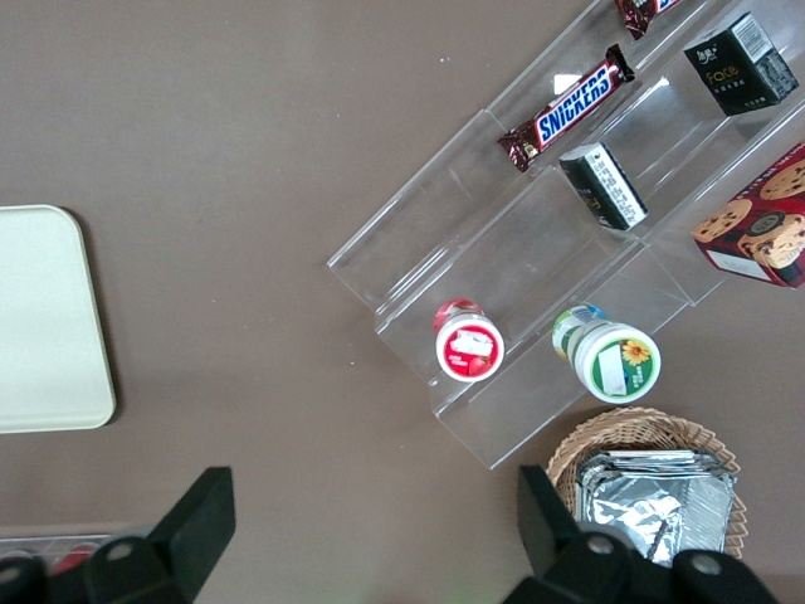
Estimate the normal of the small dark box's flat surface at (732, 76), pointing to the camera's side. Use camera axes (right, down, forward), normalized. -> x=-0.73, y=0.68, z=0.05
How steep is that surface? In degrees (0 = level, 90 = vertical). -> 84°
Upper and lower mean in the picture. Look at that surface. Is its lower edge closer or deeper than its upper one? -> deeper
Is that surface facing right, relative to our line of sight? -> no
